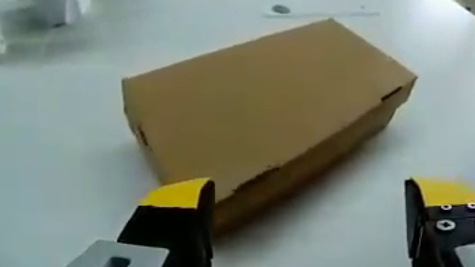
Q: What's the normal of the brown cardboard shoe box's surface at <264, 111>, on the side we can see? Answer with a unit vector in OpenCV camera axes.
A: x=0.01, y=-0.60, z=-0.80
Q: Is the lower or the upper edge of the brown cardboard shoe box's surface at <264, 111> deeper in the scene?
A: The upper edge.
